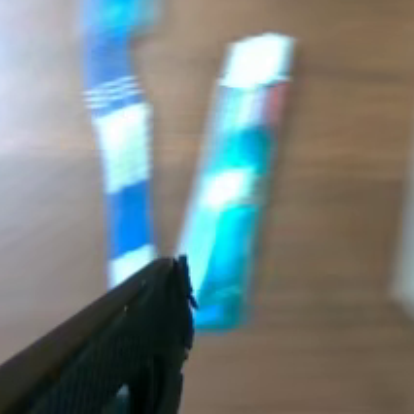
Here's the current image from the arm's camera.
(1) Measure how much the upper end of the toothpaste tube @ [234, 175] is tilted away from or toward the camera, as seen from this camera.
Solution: 5 degrees toward.
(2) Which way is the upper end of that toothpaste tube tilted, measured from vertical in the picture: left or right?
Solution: Right.
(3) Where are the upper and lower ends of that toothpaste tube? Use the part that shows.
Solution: [261, 30] and [205, 333]
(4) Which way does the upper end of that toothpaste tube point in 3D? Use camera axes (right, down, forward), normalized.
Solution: [0.15, -0.98, -0.14]
